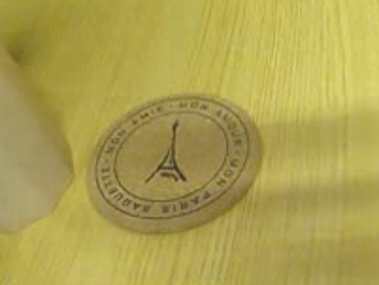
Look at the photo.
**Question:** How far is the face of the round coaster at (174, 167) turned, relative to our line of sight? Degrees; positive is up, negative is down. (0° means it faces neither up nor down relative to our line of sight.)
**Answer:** 34

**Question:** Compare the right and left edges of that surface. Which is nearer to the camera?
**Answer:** right

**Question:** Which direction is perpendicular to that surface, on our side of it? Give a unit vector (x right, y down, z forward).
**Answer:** x=-0.30, y=-0.56, z=-0.77

